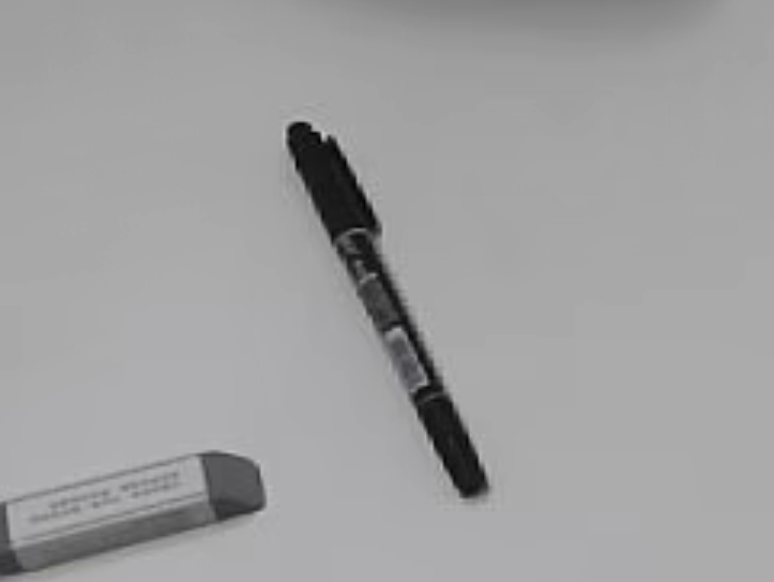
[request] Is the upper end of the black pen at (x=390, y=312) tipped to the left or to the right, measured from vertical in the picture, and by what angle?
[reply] to the left by 24 degrees
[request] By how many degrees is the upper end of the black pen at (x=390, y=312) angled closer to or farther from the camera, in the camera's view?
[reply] farther from the camera by 42 degrees
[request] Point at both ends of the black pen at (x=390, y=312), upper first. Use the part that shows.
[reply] (x=303, y=120) and (x=473, y=497)
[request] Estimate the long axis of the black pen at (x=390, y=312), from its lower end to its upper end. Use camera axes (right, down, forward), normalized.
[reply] [-0.29, -0.69, 0.67]
